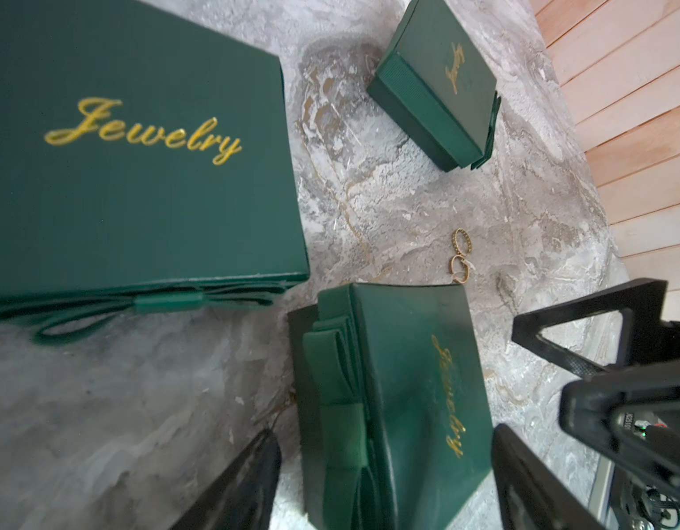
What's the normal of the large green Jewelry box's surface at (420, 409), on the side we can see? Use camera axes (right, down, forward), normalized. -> [0.65, -0.26, -0.72]
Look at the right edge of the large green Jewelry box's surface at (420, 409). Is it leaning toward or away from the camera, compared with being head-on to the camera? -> away
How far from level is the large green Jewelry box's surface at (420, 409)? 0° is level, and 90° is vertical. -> 11°
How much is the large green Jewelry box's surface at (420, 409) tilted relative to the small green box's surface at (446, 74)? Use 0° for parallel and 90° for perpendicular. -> 12°
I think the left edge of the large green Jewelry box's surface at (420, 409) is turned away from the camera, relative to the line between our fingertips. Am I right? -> no
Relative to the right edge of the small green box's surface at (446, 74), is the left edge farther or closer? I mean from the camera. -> closer
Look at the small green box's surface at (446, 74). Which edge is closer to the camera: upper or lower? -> lower
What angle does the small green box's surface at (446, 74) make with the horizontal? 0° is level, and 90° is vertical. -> 1°
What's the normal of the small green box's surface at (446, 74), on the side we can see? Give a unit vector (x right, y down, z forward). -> [0.49, -0.21, -0.84]
